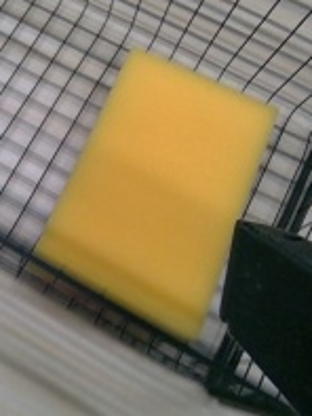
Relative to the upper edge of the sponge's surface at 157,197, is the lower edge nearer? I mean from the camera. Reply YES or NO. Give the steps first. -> Normal (right, down, forward): (0.28, -0.26, -0.92)
Result: YES
